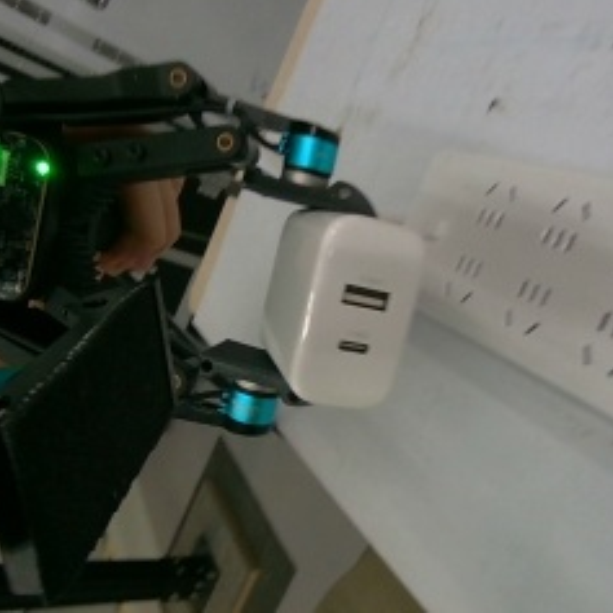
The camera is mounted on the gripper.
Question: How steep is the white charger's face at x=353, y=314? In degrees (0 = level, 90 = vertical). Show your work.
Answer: Normal (right, down, forward): [0.17, 0.20, -0.96]
Up: [-0.81, -0.26, -0.53]
Result: 72°.

